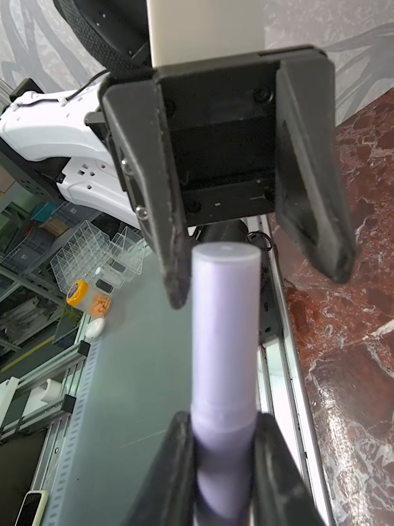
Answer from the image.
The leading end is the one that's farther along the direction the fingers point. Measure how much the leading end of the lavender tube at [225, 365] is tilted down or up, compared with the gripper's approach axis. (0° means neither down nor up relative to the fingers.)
71° up.
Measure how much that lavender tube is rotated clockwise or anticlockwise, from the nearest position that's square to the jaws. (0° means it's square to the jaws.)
1° anticlockwise.
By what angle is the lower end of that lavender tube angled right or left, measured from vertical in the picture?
0°.
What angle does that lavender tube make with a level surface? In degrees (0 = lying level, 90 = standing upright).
39°.
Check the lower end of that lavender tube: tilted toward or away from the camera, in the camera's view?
Away.
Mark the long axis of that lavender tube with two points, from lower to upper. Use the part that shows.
[226, 524] and [224, 242]
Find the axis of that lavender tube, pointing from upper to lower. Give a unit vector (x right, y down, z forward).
(0.02, 0.98, 0.18)
